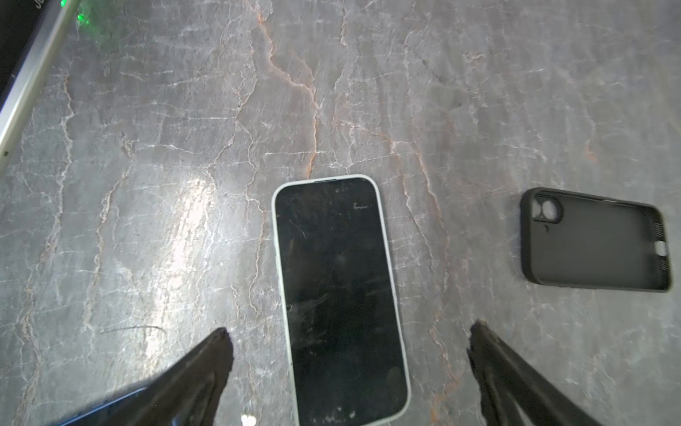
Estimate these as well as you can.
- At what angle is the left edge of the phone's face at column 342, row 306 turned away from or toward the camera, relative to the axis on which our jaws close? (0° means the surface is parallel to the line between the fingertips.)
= toward the camera by 10 degrees
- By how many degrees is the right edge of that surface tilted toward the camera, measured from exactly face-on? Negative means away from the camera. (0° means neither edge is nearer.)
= -9
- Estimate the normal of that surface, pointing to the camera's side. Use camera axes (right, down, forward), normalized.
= x=0.14, y=-0.11, z=-0.98
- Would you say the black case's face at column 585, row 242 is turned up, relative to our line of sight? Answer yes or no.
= yes
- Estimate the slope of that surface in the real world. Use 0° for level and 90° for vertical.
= 1 degree
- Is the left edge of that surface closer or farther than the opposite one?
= closer
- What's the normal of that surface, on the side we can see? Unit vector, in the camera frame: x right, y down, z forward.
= x=0.15, y=-0.16, z=-0.98
